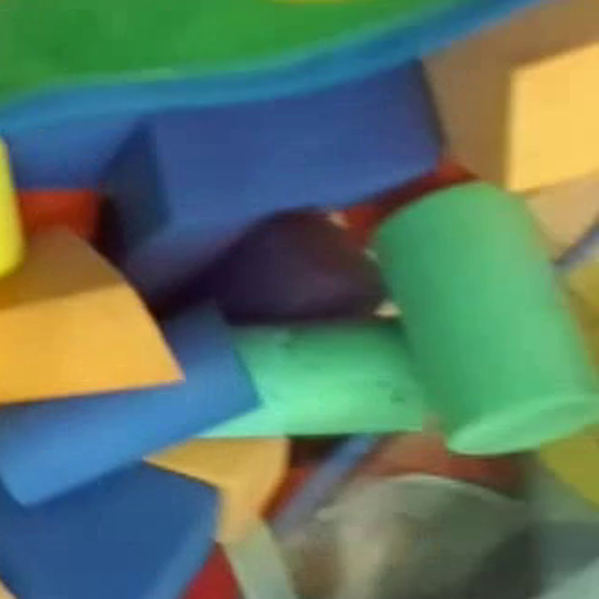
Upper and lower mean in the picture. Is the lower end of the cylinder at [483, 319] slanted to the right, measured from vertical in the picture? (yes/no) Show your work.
Ends: lower [521, 451]; upper [445, 188]
Result: yes
